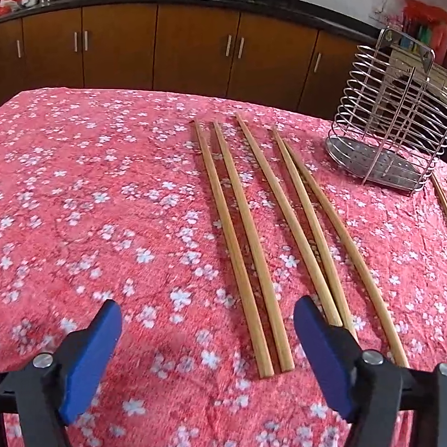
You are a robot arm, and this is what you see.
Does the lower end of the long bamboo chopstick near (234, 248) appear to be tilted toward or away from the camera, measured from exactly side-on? toward the camera
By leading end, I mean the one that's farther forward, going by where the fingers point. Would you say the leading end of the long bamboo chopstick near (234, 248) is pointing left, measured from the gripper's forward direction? yes
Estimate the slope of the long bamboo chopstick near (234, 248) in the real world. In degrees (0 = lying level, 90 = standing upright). 1 deg
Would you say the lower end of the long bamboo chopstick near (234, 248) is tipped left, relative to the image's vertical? no
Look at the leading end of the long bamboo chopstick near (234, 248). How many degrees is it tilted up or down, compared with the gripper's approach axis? up by 32 deg
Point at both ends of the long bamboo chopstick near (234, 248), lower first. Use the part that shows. (268, 377) and (196, 120)
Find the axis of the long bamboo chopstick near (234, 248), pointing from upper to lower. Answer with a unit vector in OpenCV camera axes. [0.20, 0.72, -0.67]
